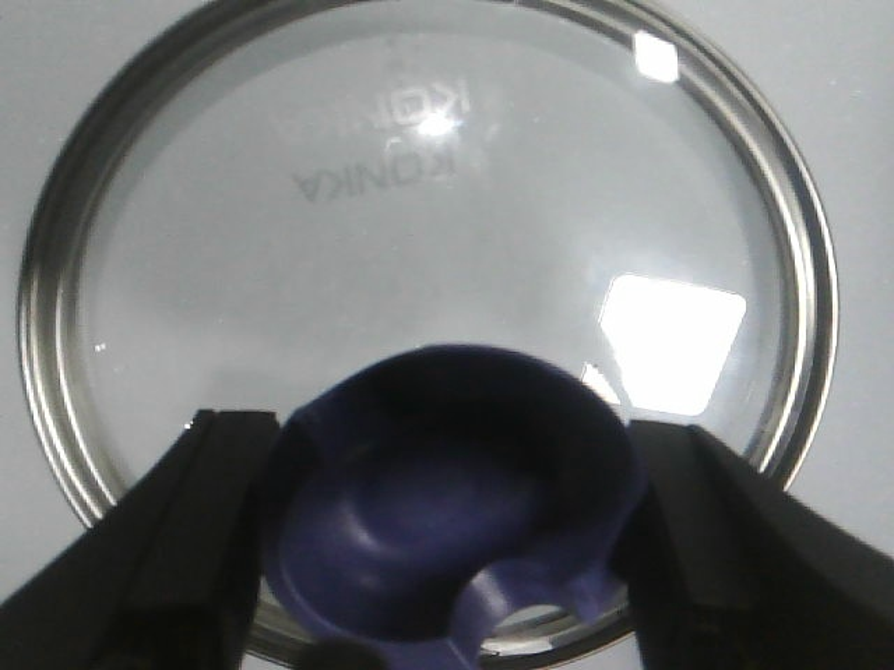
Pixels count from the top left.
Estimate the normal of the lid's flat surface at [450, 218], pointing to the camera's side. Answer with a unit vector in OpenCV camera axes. [0.04, 0.37, -0.93]
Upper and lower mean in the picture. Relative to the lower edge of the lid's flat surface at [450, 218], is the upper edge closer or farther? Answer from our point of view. closer
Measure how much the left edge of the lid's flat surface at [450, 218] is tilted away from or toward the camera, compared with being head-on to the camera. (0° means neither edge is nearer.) 2 degrees toward
